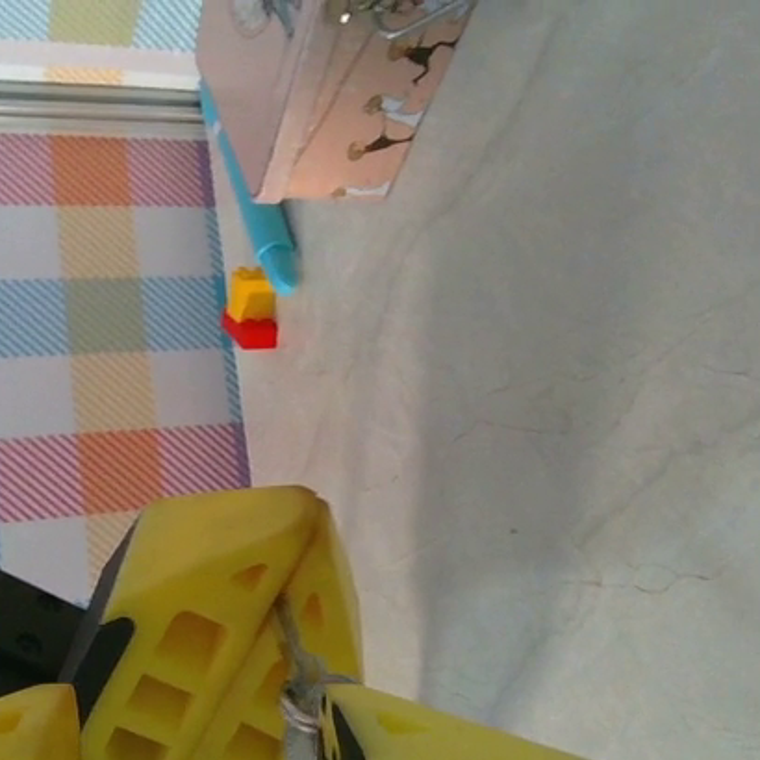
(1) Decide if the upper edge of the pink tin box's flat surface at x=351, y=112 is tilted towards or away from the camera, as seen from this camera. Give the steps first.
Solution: Normal (right, down, forward): x=0.36, y=0.77, z=-0.52
Result: towards
